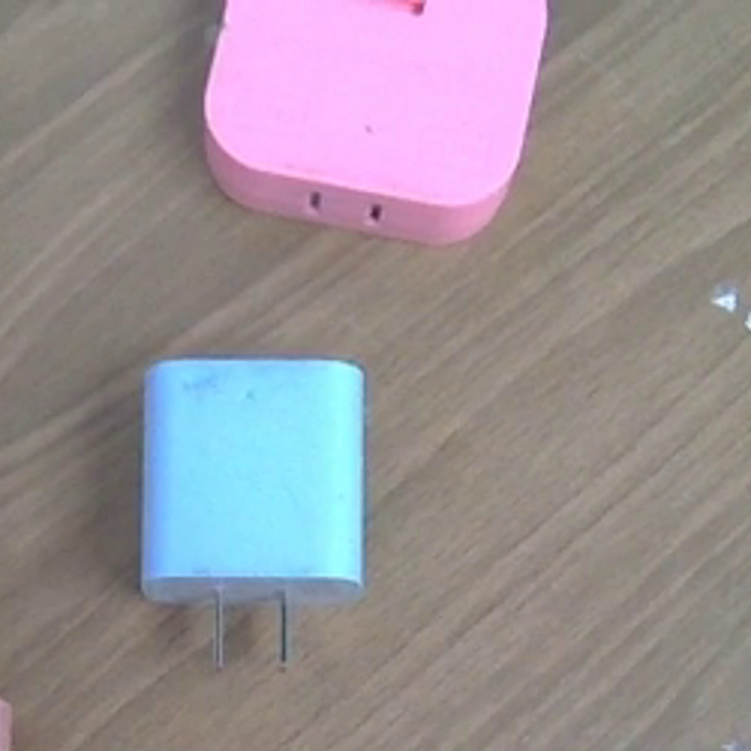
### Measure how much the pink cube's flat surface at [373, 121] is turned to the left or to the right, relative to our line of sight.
to the right by 7 degrees

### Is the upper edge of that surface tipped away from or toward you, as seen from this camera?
away from me

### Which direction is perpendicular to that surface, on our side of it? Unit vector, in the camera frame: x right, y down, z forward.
(0.12, -0.36, -0.93)

